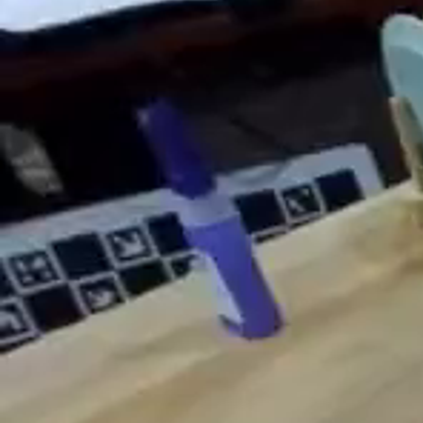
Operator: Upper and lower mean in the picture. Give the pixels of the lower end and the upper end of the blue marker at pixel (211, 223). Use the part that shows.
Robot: (265, 336) and (153, 101)
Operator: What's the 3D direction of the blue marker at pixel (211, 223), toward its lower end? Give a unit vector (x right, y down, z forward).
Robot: (0.33, 0.91, 0.25)
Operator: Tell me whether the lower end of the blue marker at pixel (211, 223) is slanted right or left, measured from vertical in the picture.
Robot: Right.
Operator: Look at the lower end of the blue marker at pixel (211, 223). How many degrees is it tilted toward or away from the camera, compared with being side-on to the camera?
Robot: Away by 15°.
